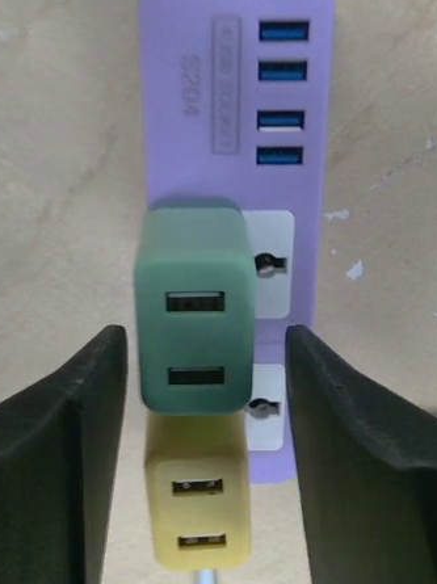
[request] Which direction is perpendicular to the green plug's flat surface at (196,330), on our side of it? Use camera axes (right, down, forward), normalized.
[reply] (0.05, 0.37, -0.93)
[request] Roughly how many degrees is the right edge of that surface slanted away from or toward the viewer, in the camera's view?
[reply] away from the viewer by 1 deg
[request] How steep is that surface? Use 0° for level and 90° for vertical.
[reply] 3 deg
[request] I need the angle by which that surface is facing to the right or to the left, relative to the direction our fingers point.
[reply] to the right by 3 deg
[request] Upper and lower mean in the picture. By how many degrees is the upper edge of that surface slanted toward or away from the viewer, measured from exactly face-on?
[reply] toward the viewer by 26 deg
